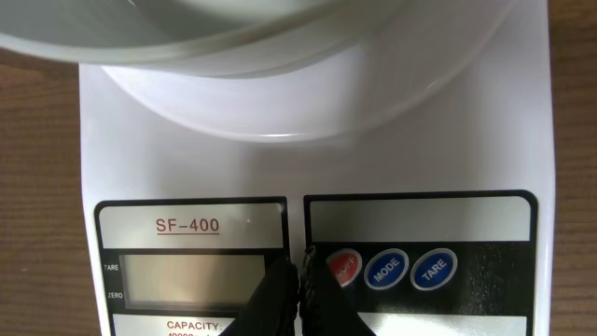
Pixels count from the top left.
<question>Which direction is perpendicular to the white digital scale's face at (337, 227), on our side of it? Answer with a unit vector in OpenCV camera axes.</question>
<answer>(-0.13, 0.09, -0.99)</answer>
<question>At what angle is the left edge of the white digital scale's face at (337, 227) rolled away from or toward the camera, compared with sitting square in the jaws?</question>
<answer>7° away</answer>
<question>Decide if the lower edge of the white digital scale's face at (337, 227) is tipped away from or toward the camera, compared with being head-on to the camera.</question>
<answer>away</answer>
